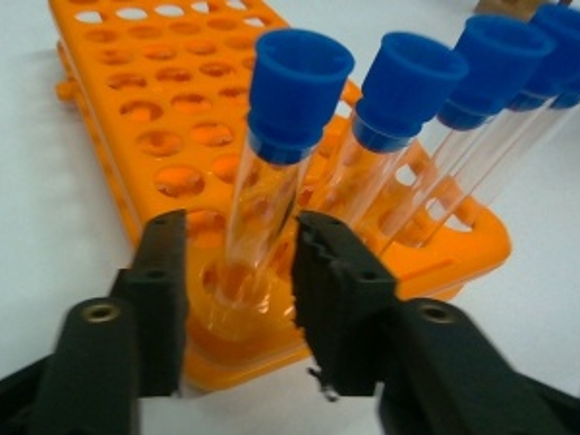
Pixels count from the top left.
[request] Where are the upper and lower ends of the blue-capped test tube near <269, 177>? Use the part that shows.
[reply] <311, 33> and <231, 308>
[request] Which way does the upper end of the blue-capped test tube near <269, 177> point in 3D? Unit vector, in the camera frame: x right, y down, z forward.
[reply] [0.24, -0.62, -0.75]
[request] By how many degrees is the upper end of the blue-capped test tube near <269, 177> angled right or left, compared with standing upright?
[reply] 0 deg
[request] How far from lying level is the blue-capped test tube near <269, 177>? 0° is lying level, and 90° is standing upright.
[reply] 87 deg
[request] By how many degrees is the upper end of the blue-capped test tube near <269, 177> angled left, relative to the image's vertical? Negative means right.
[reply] -16
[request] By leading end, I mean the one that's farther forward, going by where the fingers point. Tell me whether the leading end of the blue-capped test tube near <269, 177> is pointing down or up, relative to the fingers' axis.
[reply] Down
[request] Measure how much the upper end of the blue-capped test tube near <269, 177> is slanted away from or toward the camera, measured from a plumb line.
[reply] Toward the camera by 3 deg
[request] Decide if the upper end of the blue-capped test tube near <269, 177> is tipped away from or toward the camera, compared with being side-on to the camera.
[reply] Toward the camera
